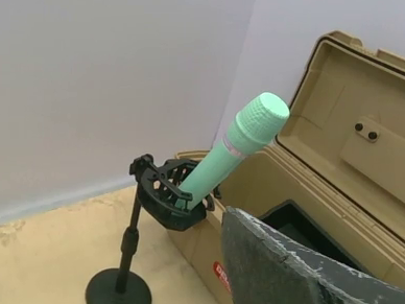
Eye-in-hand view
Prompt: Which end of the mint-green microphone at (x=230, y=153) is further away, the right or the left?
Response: the left end

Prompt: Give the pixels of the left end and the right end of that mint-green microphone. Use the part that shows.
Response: (x=180, y=202) and (x=283, y=101)

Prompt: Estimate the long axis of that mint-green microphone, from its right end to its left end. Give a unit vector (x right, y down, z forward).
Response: [-0.55, 0.59, 0.60]

